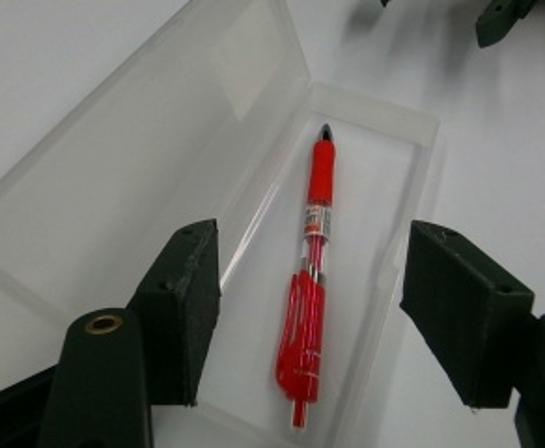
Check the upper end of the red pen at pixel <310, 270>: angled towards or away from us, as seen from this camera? away from us
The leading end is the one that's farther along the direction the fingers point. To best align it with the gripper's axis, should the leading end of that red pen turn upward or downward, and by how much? turn it downward by 41°
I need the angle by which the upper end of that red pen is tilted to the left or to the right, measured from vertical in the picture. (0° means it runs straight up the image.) to the right by 8°
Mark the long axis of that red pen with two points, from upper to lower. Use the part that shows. <330, 124> and <289, 426>
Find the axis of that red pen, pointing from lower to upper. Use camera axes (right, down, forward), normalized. x=0.17, y=-0.84, z=0.52
